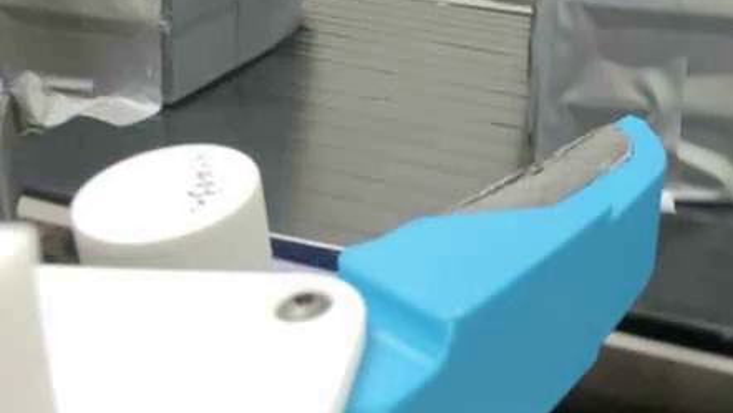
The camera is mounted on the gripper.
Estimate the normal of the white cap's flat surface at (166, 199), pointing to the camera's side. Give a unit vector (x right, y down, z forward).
[-0.10, -0.78, -0.61]
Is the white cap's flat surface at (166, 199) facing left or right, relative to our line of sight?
Left.
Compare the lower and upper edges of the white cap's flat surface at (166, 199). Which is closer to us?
Lower.
